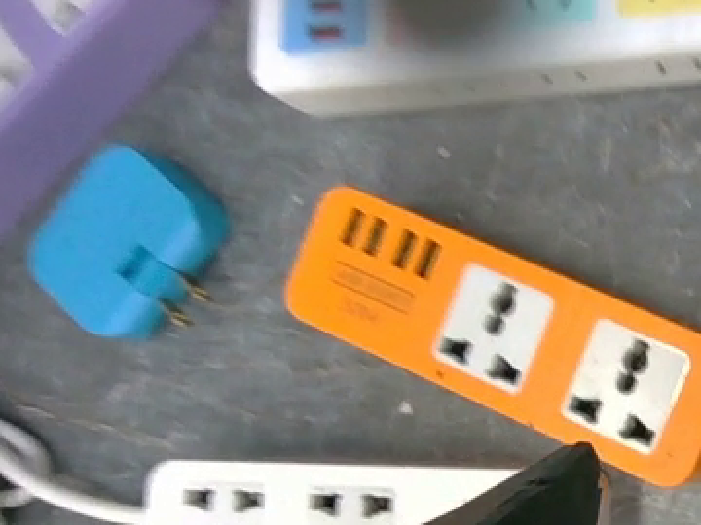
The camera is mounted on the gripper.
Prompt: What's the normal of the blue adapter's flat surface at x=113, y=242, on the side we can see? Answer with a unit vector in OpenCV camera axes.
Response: [-0.61, -0.16, -0.78]

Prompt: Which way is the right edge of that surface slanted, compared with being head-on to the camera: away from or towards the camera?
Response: Towards

